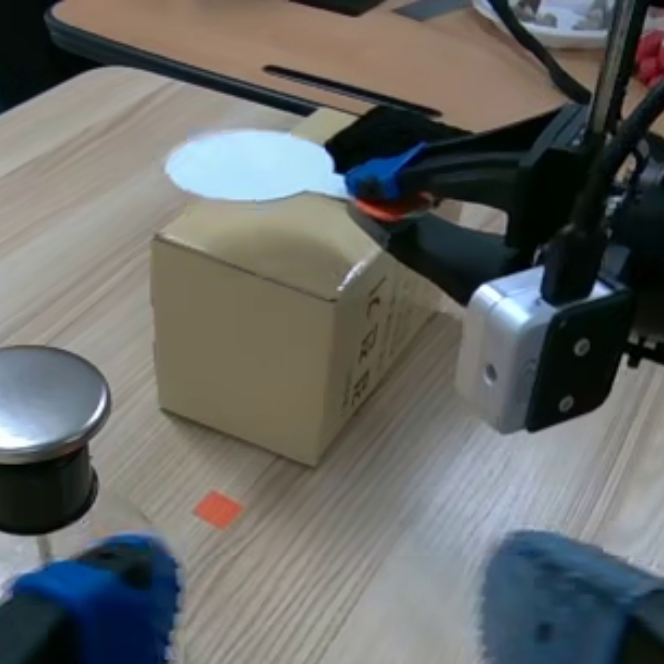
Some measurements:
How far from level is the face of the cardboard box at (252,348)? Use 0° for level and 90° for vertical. 88 deg
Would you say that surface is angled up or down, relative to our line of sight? down
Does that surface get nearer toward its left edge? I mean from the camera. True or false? false
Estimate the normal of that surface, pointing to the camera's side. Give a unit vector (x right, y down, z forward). (-0.42, 0.47, -0.78)
